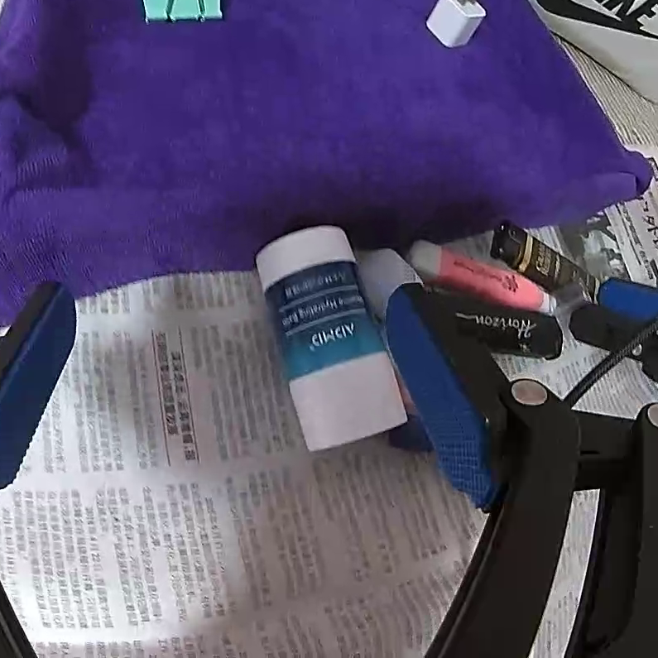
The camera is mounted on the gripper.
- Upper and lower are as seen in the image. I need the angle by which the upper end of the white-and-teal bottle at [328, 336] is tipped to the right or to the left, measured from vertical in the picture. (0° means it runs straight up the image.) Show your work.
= Ends: upper [297, 231]; lower [358, 442]
Result: 16 degrees left
